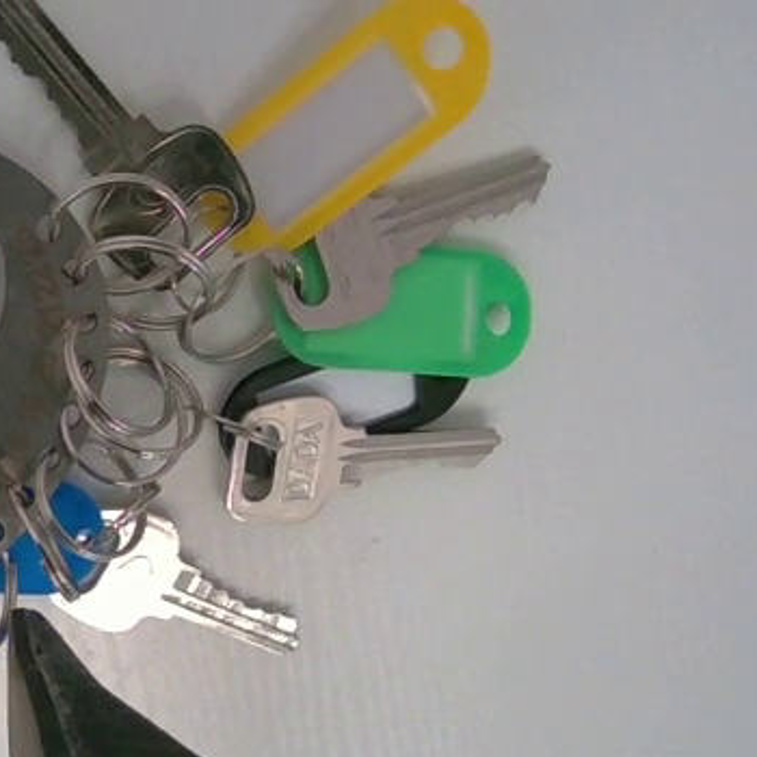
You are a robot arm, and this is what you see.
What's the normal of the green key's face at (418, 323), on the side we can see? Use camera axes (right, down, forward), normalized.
[0.33, 0.09, -0.94]
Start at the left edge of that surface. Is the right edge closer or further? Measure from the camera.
further
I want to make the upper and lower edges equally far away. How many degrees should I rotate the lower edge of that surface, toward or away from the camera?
turn it toward the camera by 2 degrees
